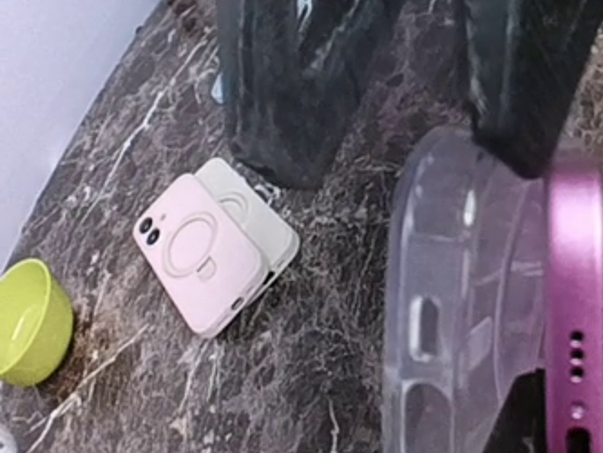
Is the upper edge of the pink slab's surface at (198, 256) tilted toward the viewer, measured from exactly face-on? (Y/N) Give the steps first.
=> Normal (right, down, forward): x=-0.52, y=-0.51, z=-0.68
Result: N
